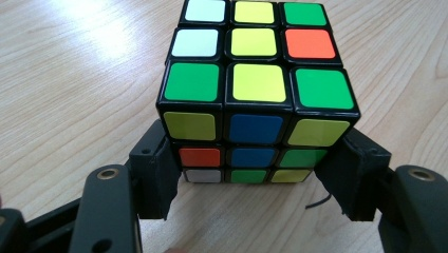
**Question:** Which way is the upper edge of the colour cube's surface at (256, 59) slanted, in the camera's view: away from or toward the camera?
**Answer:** Away

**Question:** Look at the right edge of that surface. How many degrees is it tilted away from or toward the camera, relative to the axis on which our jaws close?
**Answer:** Away by 1°

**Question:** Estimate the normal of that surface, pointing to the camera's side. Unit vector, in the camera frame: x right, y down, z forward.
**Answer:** (0.03, -0.48, -0.88)

